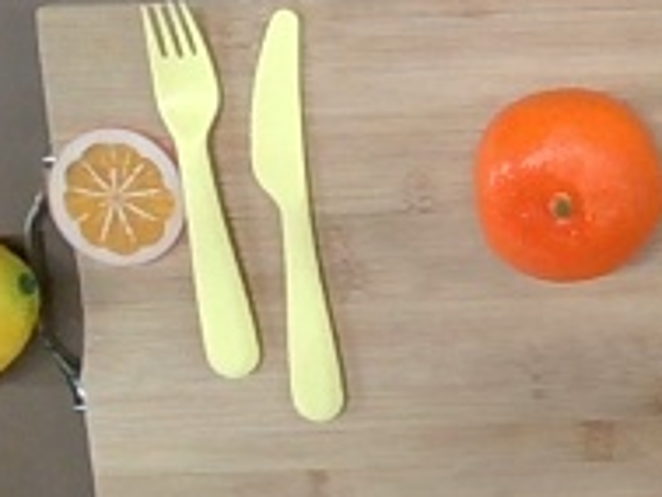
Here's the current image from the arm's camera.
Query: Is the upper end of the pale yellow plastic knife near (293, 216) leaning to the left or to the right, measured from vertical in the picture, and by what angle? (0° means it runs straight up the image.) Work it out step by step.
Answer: Ends: upper (265, 13); lower (322, 419)
Result: 8° left
